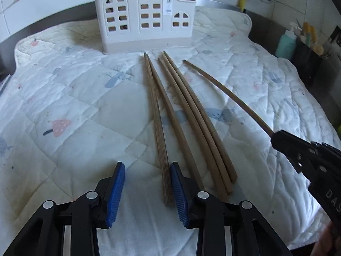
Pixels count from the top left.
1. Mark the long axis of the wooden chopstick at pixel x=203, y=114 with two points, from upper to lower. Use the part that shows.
x=164, y=51 and x=235, y=181
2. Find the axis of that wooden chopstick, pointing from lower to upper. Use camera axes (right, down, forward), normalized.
[-0.27, -0.78, 0.57]
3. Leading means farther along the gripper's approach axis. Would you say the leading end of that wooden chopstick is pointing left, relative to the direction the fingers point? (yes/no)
Yes.
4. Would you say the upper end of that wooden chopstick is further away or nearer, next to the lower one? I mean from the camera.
Further away.
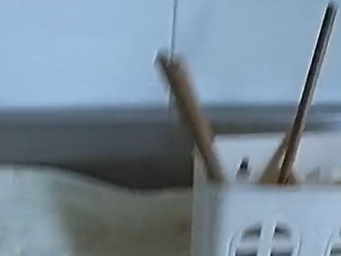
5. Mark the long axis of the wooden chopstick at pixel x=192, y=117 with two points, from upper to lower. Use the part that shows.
x=166, y=50 and x=220, y=183
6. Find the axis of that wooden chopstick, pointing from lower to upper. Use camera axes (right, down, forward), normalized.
[-0.31, -0.68, -0.66]
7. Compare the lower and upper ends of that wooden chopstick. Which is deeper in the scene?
The lower end.
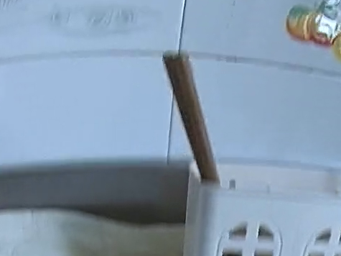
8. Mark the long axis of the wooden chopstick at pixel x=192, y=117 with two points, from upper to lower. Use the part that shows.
x=172, y=50 and x=211, y=184
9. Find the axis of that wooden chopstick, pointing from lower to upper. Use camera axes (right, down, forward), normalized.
[-0.28, -0.84, -0.46]
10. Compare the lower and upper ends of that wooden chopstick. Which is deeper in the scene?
The lower end.
